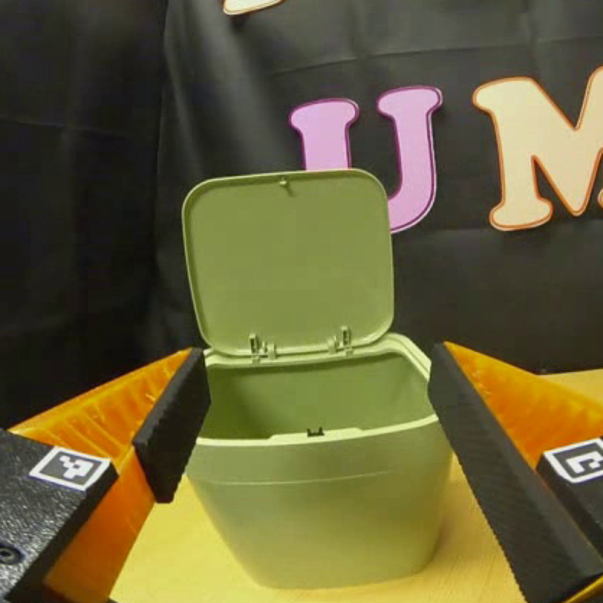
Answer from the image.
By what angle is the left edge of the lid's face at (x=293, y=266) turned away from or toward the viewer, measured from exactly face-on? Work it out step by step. Normal (right, down, forward): x=0.12, y=0.41, z=-0.90
Result: toward the viewer by 6°
